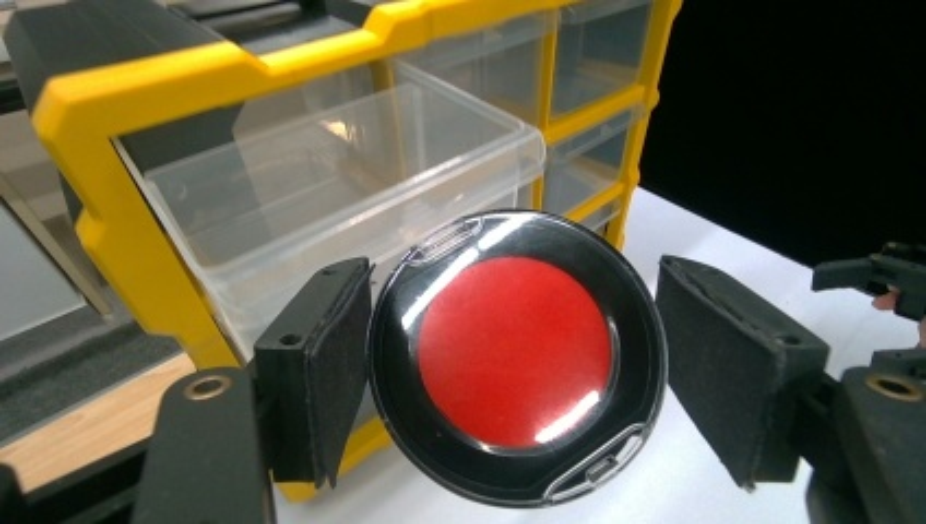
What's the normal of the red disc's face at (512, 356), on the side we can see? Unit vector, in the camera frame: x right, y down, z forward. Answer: (-0.04, -0.32, -0.95)
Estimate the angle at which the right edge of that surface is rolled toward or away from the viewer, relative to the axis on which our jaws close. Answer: Toward the viewer by 2°
